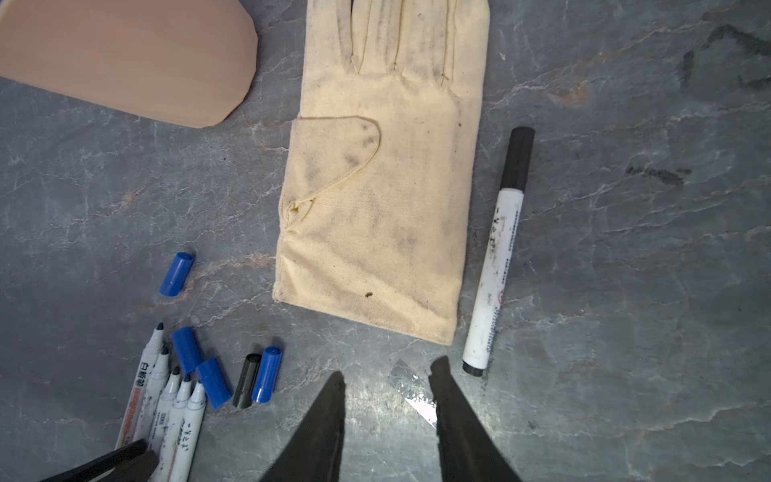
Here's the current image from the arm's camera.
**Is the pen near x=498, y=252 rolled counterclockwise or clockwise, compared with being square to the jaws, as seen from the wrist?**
CW

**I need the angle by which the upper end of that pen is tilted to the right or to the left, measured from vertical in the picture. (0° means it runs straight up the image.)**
12° right

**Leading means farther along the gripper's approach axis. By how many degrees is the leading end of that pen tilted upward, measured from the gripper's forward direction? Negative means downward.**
64

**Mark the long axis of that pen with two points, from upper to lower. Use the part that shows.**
x=525, y=127 and x=471, y=374

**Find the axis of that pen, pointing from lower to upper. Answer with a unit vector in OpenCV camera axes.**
x=0.22, y=-0.97, z=-0.04

